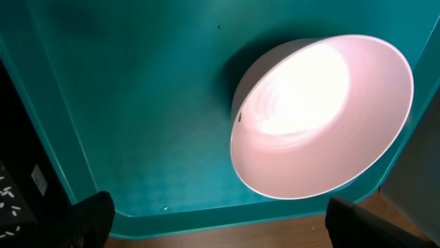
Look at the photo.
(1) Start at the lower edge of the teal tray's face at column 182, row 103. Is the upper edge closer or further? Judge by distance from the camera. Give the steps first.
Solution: Normal (right, down, forward): (0.16, 0.52, -0.84)
Result: Closer
